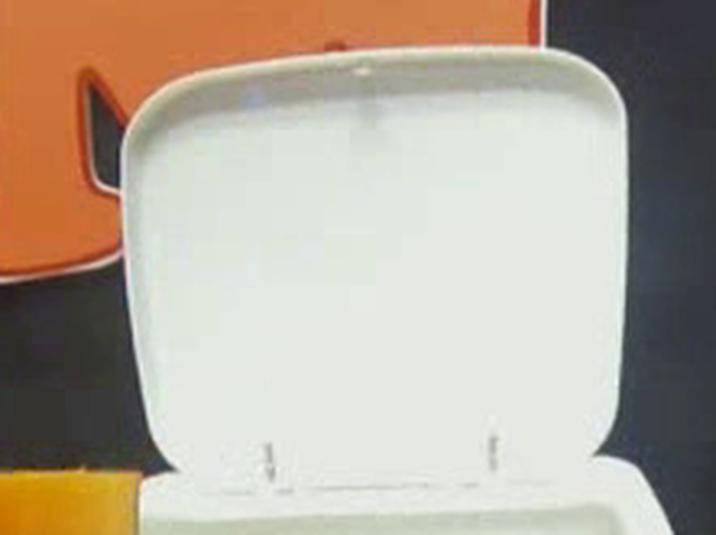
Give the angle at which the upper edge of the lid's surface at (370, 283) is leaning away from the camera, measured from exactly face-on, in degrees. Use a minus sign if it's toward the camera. -8
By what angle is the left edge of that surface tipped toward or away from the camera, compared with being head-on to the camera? 8 degrees away from the camera
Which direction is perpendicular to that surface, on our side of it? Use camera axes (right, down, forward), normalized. [-0.15, 0.11, -0.98]
